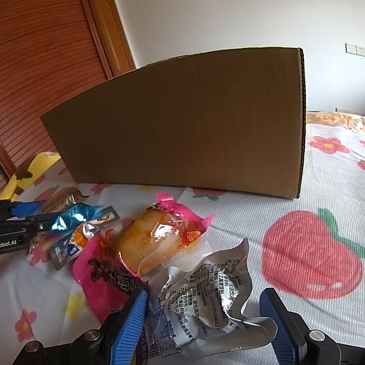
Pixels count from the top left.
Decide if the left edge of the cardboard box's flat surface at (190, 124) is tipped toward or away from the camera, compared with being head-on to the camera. Away
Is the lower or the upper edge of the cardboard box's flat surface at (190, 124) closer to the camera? Upper
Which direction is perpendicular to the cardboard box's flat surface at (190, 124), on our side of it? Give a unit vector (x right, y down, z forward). (-0.42, 0.61, -0.68)
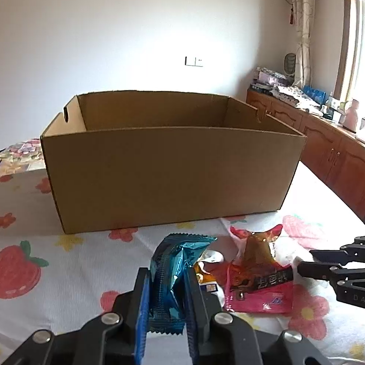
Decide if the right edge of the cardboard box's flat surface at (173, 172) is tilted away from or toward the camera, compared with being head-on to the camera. Away
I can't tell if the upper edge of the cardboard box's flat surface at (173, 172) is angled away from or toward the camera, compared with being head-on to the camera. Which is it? Toward
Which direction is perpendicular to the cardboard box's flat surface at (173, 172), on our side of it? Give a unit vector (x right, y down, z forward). (0.28, 0.54, -0.79)
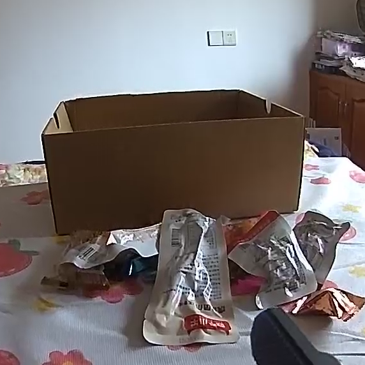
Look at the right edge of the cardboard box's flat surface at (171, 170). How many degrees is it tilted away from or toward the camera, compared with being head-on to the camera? Away by 11 degrees
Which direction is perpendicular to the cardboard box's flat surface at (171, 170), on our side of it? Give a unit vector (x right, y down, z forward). (0.21, 0.39, -0.90)
